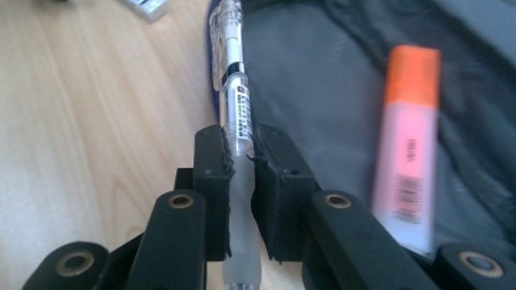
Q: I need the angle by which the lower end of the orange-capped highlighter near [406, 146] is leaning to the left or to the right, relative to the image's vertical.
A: 5° to the left
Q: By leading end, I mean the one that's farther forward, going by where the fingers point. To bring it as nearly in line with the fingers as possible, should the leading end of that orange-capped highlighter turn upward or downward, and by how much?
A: Turn it 52° downward
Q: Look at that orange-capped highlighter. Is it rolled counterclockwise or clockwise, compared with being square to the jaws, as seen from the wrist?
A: Clockwise
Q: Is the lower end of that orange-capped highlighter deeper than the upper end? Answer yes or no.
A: No
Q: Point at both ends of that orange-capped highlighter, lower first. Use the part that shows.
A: [398, 249] and [414, 44]
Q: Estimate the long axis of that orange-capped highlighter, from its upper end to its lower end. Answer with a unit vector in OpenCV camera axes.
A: x=-0.23, y=0.91, z=-0.34
